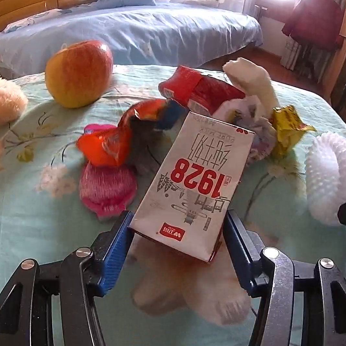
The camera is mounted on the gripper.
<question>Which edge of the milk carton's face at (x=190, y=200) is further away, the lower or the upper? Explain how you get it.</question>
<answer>Normal (right, down, forward): x=-0.14, y=-0.35, z=-0.93
Result: upper</answer>
